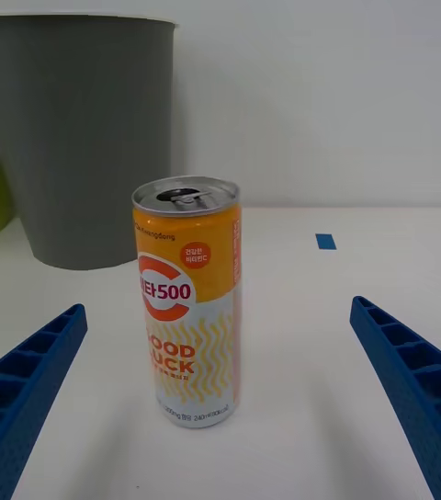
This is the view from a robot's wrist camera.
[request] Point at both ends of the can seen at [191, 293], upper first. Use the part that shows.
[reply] [185, 176] and [199, 427]
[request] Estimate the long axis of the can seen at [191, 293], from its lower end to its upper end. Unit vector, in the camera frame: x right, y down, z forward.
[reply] x=-0.02, y=-0.89, z=-0.46
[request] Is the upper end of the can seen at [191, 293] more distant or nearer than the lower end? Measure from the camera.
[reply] Nearer
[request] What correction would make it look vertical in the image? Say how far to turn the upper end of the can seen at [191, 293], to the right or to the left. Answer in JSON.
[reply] {"turn": "right", "degrees": 3}
